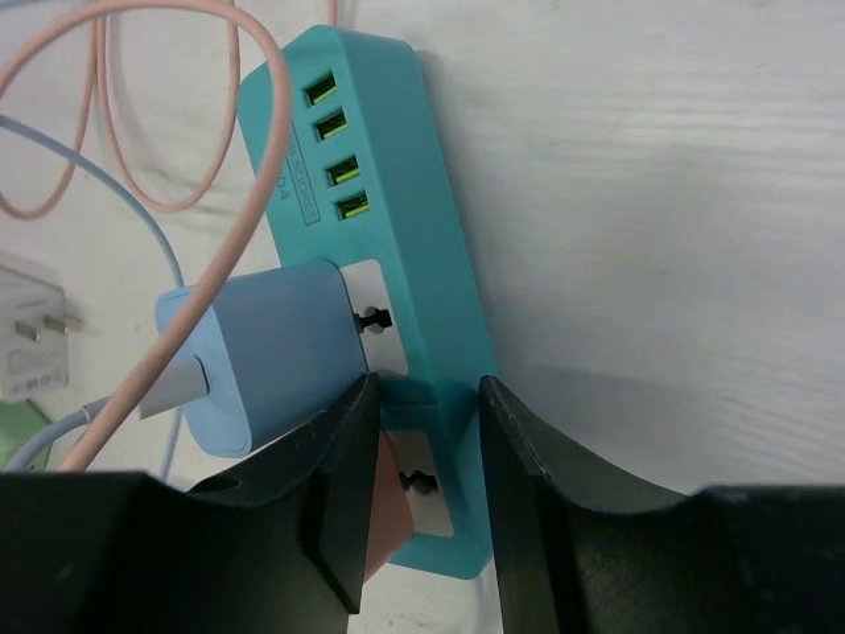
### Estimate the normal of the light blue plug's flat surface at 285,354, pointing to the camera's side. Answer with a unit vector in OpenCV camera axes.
(0.80, -0.18, -0.57)

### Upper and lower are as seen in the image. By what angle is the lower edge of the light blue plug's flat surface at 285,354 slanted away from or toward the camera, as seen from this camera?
10° toward

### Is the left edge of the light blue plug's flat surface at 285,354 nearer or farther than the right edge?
nearer

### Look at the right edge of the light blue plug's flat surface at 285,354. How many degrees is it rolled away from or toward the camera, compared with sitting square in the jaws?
55° away

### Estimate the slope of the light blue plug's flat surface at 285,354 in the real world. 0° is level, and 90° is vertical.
82°

